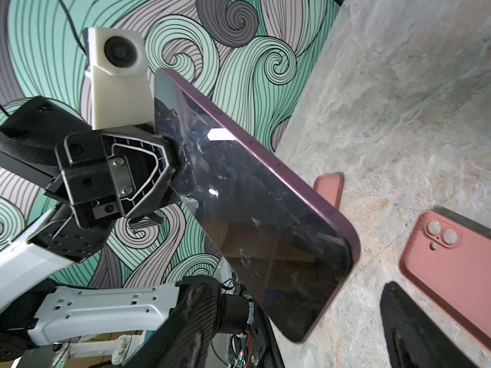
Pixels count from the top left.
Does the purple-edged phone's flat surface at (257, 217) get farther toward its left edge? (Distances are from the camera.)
yep
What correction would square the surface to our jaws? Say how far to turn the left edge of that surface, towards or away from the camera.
turn it towards the camera by 40 degrees
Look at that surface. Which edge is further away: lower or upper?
the lower edge
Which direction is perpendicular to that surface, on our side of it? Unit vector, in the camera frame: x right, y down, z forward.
x=-0.77, y=0.27, z=-0.58
